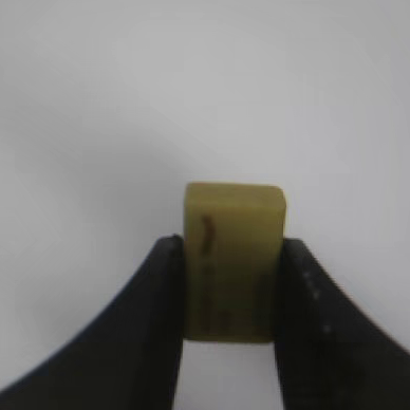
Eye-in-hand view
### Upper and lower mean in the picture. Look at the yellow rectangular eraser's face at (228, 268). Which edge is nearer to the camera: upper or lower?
the upper edge

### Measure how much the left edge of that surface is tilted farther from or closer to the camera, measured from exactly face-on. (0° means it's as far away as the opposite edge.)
closer to the camera by 4°

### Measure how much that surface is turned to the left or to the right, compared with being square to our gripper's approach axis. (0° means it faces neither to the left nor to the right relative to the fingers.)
to the right by 3°

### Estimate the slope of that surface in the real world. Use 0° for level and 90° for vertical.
37°

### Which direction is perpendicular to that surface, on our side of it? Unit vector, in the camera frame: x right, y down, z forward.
(0.02, 0.47, -0.88)

